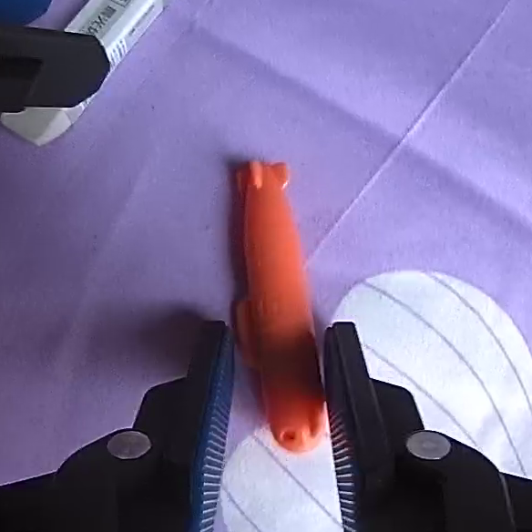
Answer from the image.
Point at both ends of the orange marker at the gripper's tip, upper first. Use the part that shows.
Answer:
(257,161) and (299,452)
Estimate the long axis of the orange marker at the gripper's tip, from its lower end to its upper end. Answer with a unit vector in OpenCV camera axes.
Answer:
(-0.14, -0.97, 0.22)
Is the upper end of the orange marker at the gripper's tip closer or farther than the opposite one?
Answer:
Farther.
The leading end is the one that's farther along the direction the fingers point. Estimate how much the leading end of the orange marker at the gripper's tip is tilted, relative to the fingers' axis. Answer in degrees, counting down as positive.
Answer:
-55
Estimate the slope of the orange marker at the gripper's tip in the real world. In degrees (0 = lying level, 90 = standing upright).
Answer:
2 degrees.
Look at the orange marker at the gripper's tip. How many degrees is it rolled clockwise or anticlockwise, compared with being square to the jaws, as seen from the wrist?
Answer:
10 degrees anticlockwise.
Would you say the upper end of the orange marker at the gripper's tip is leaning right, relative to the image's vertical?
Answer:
No.
